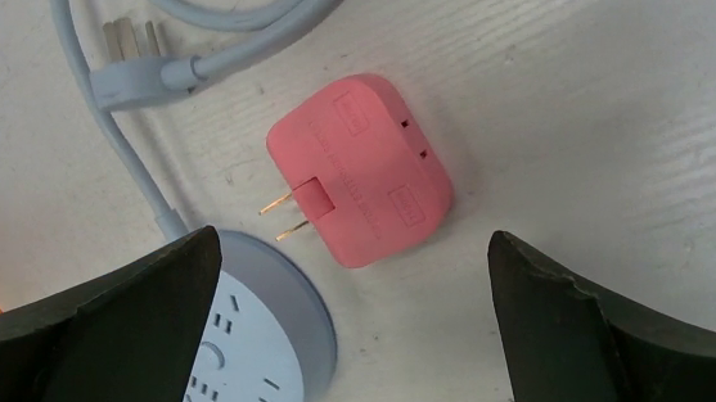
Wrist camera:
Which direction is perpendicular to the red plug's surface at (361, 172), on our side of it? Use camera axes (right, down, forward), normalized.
x=-0.44, y=0.34, z=-0.83
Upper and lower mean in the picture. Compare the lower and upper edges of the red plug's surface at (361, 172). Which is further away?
the lower edge
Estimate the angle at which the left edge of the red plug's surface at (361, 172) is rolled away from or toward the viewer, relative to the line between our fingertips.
away from the viewer by 24°
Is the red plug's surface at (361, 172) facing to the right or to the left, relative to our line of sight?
to the left
